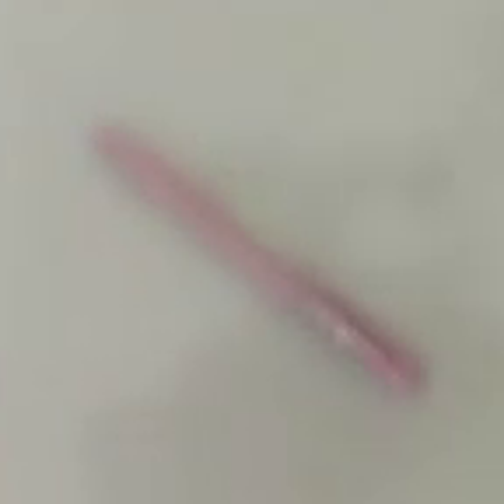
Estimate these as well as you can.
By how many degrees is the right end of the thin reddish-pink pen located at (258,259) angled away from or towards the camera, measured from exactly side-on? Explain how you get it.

Ends: right (422,386); left (95,130)
Axis, left to right (right, down, forward): [0.78, 0.61, -0.12]
Result: towards the camera by 7 deg

